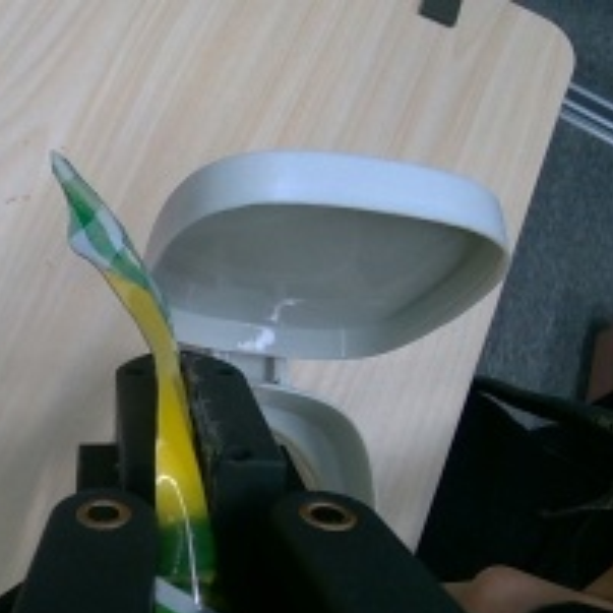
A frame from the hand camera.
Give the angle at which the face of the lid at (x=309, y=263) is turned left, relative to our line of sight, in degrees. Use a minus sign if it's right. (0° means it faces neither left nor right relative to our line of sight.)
-6

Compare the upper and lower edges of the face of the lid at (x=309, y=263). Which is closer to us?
upper

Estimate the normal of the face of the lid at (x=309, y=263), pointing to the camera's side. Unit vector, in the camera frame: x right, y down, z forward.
x=0.04, y=0.91, z=-0.40

